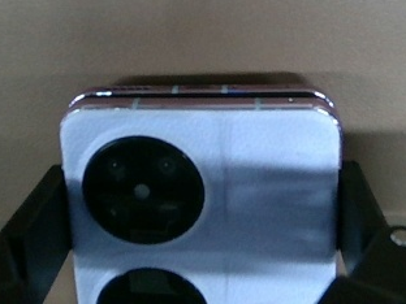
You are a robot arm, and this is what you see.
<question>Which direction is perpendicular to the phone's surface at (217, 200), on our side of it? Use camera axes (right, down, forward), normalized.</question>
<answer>x=-0.06, y=0.47, z=-0.88</answer>
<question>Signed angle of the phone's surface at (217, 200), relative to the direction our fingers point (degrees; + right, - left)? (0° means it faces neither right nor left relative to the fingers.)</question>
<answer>0</answer>
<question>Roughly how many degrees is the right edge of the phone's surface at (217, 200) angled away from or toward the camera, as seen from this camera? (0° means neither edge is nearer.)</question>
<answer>2° toward</answer>
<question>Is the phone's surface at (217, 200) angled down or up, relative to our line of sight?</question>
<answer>Down</answer>
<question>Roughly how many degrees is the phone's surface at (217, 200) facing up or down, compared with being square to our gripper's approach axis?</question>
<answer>4° down</answer>
